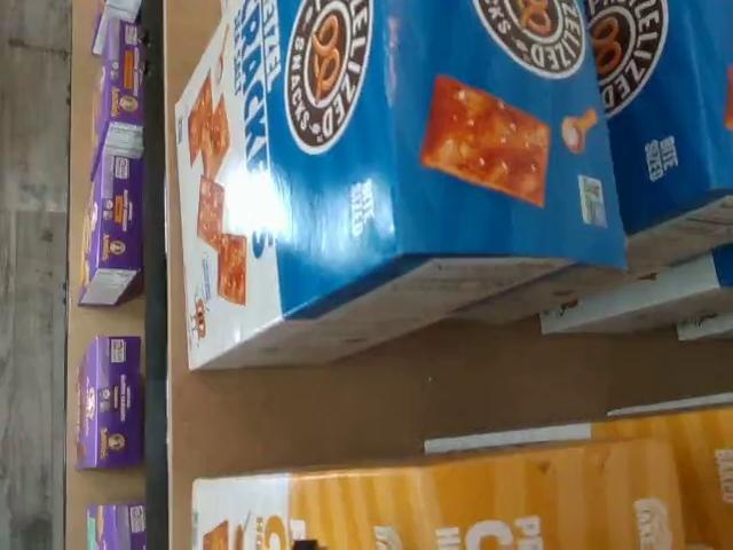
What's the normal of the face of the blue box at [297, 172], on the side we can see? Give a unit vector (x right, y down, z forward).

x=-0.88, y=-0.05, z=-0.48

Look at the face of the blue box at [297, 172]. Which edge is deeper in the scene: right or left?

left

